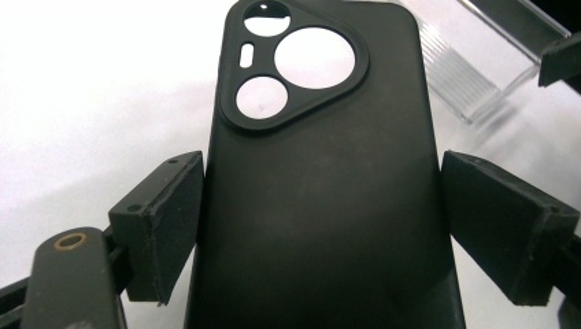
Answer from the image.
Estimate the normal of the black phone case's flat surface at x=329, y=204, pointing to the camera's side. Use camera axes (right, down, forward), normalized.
[-0.03, -0.33, -0.95]
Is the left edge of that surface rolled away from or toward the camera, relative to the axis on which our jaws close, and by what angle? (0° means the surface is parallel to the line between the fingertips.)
2 deg away
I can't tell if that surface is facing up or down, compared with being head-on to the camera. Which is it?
Up
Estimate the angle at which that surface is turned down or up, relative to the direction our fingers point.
37 deg up
